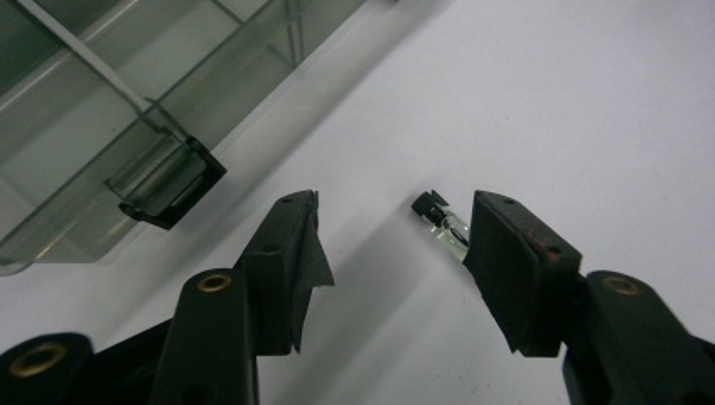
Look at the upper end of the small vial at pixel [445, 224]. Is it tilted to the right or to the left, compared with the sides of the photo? to the left
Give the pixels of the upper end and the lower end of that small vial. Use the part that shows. [423, 194] and [469, 256]
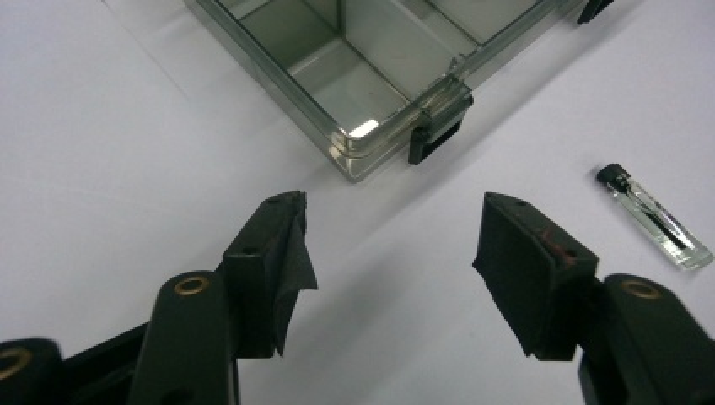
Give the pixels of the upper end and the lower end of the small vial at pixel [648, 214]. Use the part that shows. [604, 168] and [700, 267]
